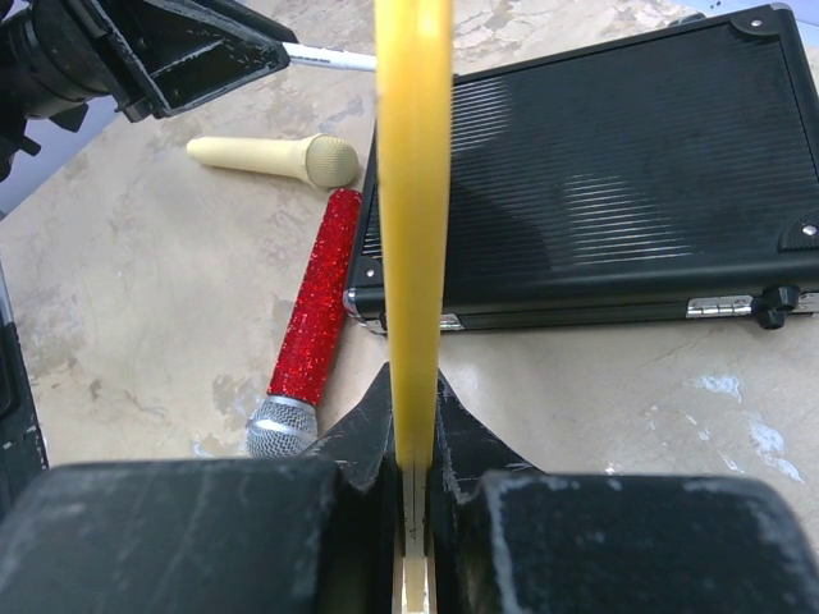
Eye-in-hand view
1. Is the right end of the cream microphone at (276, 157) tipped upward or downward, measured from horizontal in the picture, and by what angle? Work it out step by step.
Ends: right (358, 165); left (187, 149)
Result: downward by 5°
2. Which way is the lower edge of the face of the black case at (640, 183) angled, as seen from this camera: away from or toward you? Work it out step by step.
Normal (right, down, forward): (-0.37, -0.43, -0.83)
Result: toward me
